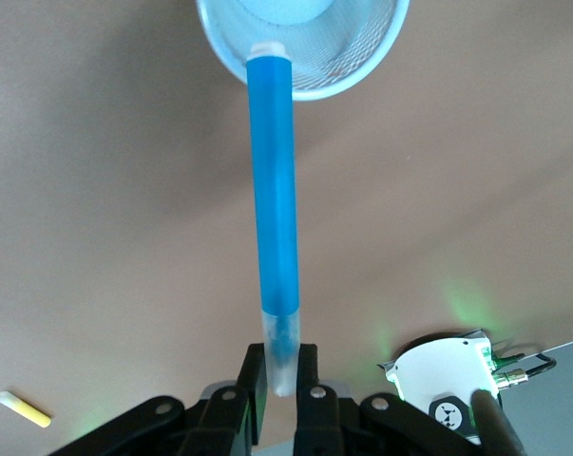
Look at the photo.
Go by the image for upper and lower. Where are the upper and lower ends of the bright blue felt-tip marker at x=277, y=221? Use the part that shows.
x=269, y=42 and x=285, y=395

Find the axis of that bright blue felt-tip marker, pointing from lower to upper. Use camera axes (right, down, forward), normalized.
(-0.04, -0.95, -0.31)

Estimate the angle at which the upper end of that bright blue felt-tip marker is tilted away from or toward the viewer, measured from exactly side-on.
Toward by 21°.

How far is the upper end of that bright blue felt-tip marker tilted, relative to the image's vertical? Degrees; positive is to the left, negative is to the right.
3

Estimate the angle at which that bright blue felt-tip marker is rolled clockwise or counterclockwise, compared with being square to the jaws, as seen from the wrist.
CCW by 1°.

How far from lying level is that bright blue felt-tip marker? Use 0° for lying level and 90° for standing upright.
27°.

